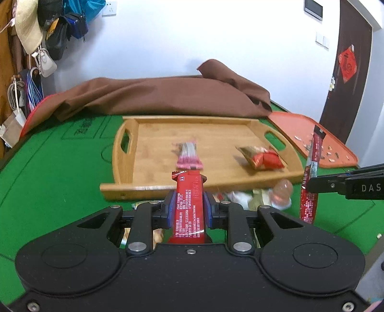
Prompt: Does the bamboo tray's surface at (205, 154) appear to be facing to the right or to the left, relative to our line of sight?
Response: right

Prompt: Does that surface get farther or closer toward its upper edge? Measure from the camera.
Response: farther

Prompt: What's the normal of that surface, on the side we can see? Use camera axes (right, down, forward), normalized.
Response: (0.10, -0.82, -0.56)

